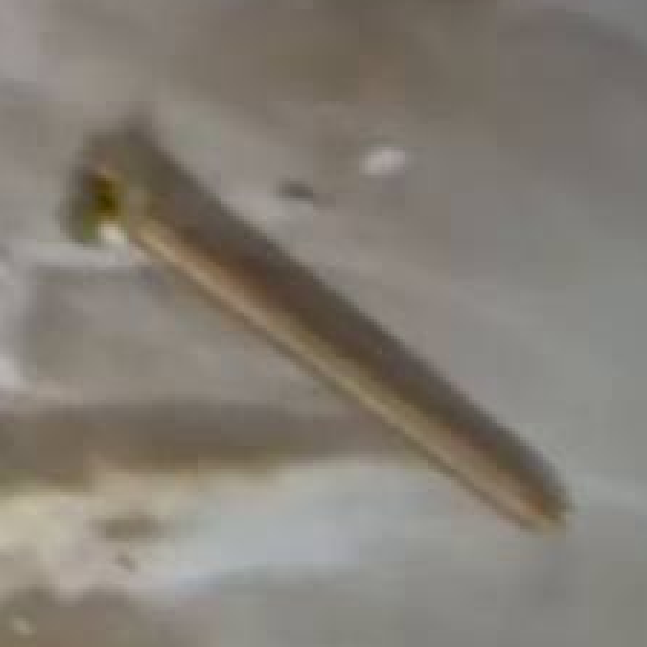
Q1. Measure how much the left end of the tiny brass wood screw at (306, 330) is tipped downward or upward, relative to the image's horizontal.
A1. 36° up.

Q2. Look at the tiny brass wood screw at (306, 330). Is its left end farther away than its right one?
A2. No.

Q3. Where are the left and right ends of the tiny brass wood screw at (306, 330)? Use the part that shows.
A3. (80, 167) and (566, 517)

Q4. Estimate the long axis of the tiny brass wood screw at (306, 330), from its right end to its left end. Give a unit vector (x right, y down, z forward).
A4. (-0.68, -0.44, -0.58)

